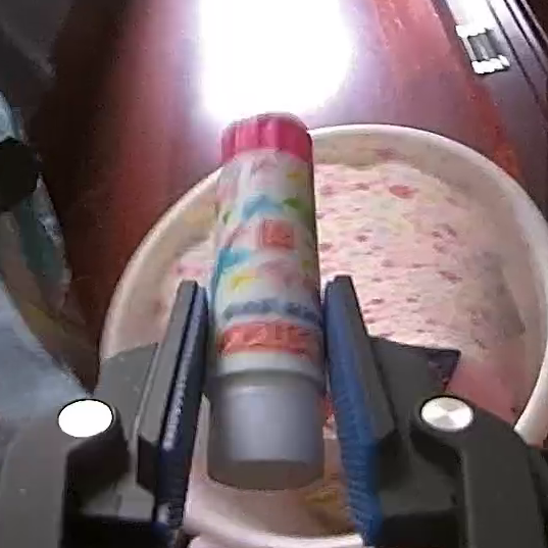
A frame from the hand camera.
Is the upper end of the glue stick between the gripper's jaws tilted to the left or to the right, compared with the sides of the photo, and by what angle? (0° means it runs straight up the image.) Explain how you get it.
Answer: Ends: upper 267,114; lower 267,489
Result: 0 degrees
